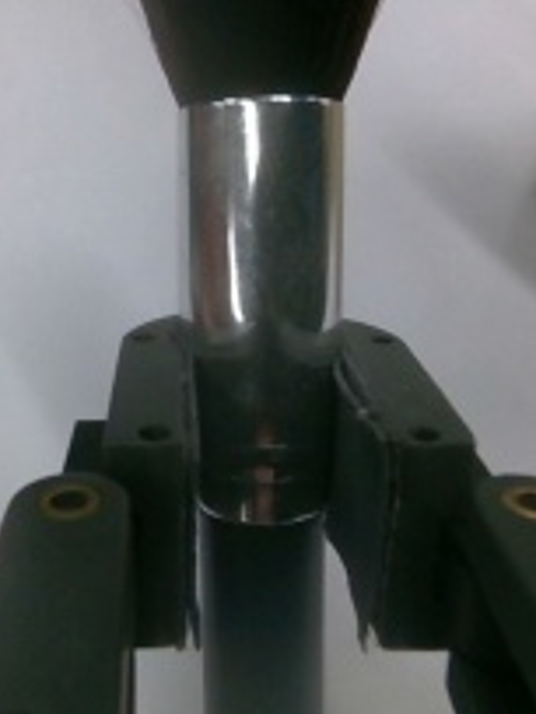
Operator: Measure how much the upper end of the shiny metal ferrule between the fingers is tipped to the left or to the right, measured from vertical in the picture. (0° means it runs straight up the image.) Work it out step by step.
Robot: Ends: upper [258, 98]; lower [271, 523]
Result: 2° left
